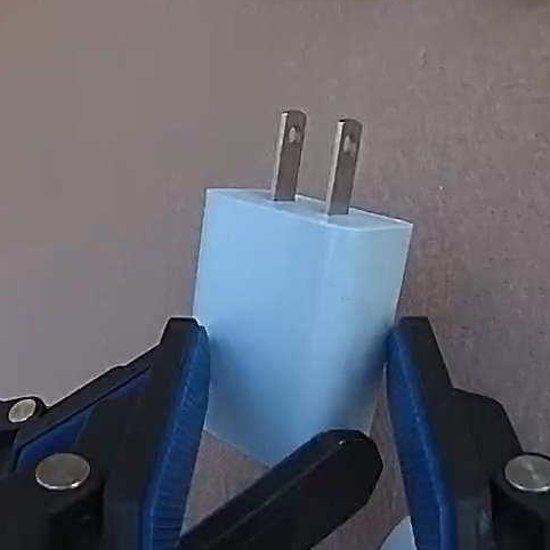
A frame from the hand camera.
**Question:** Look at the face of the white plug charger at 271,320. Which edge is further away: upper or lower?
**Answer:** The lower edge.

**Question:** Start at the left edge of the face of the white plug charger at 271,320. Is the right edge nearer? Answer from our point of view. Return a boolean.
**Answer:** True

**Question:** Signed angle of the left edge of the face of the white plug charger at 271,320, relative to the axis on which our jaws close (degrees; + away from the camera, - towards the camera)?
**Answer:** 37

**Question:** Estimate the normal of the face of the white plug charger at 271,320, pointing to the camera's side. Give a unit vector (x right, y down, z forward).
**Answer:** (-0.62, 0.08, -0.78)

